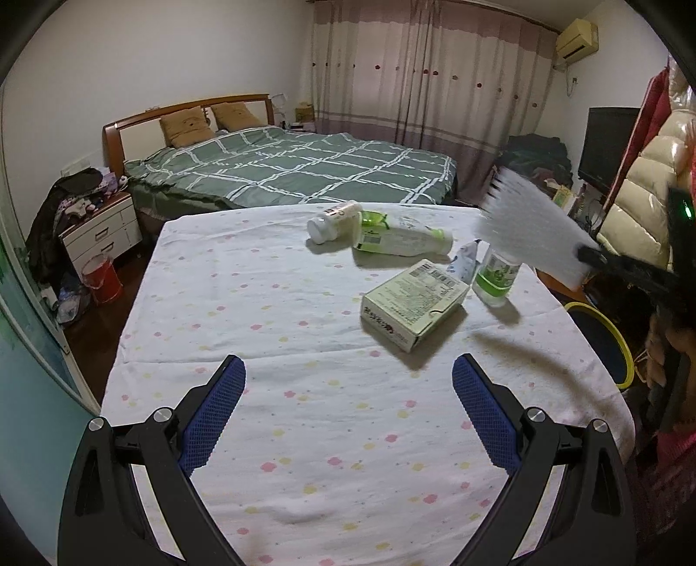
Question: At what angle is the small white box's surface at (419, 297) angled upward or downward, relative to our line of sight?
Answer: Up by 49 degrees.

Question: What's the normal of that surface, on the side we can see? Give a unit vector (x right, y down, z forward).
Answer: x=0.07, y=-0.77, z=-0.64

